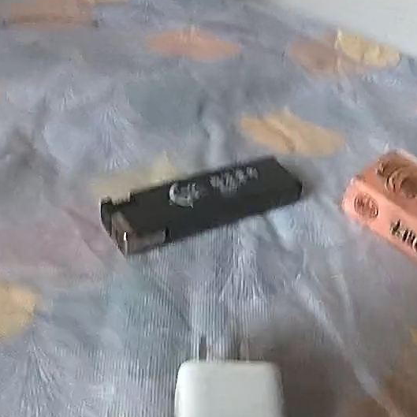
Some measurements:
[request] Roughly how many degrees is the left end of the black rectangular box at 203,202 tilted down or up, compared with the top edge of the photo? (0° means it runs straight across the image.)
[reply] down by 17 degrees
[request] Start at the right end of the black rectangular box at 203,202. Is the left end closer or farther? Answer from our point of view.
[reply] closer
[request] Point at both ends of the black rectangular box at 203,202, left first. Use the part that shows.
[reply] 105,234 and 302,174
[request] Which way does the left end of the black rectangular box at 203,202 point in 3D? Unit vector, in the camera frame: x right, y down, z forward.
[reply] (-0.85, 0.26, -0.45)
